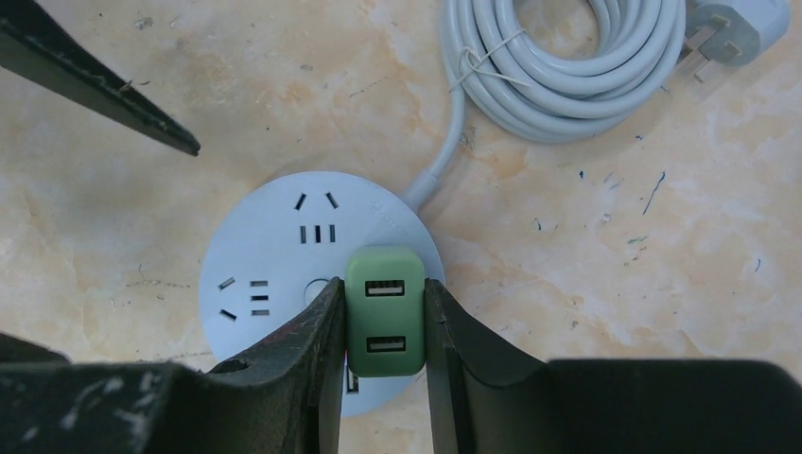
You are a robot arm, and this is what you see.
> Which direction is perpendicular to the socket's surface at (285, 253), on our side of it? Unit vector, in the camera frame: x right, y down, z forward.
(0.00, -0.01, -1.00)
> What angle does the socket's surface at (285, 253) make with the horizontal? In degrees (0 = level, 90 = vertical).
1 degree
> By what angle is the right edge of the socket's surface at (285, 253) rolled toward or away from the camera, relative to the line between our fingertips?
0 degrees
